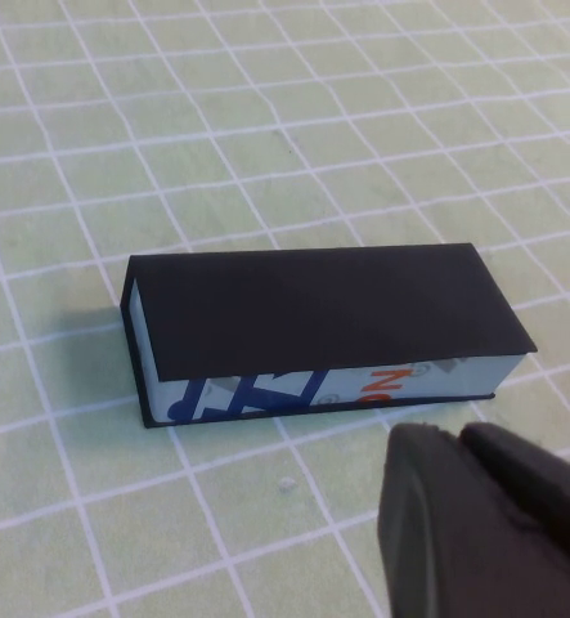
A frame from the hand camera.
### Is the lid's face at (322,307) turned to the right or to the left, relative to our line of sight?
To the right.

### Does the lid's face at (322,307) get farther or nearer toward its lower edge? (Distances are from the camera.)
Nearer.

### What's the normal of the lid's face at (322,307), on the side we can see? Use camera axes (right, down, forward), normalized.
(0.27, -0.61, -0.74)

